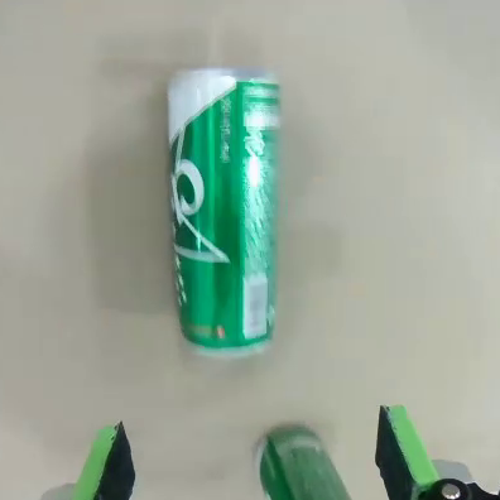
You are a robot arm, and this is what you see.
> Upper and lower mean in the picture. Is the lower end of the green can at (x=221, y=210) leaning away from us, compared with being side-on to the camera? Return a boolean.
True
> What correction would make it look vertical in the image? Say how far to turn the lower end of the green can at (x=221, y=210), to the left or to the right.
Turn it 1° to the left.
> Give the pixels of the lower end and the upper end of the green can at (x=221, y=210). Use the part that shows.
(x=224, y=351) and (x=219, y=69)
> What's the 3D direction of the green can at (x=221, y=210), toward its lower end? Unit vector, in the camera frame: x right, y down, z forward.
(0.00, 0.96, 0.26)
